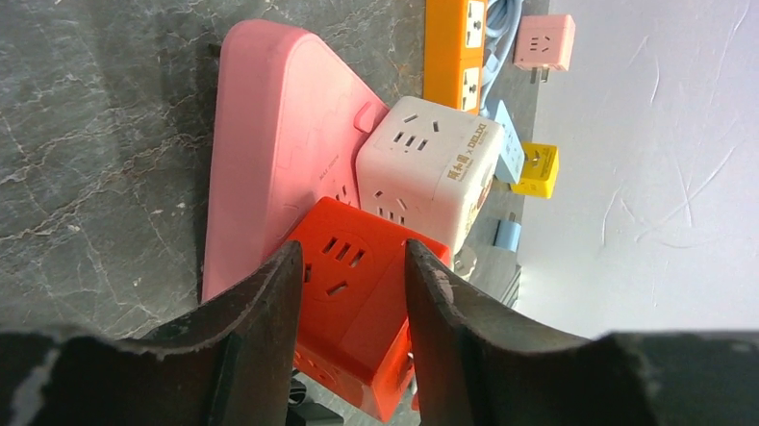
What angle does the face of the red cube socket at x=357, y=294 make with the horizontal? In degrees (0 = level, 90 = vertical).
77°
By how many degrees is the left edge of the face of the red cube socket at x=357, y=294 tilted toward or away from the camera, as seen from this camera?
7° away
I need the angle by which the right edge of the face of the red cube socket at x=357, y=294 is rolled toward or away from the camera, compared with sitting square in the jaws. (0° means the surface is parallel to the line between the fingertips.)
6° toward
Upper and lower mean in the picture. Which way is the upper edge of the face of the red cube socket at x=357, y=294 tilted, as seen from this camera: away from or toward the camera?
away
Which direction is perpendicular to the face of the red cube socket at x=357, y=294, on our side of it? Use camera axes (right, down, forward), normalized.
x=-0.06, y=-0.59, z=-0.81
